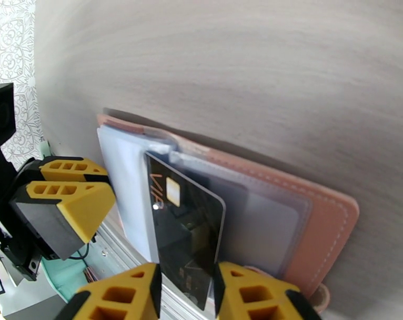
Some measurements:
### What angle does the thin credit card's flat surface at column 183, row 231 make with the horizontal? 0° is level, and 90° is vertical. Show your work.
Normal (right, down, forward): x=-0.67, y=0.26, z=-0.69
Up: x=-0.66, y=0.31, z=-0.68
Result: 3 deg

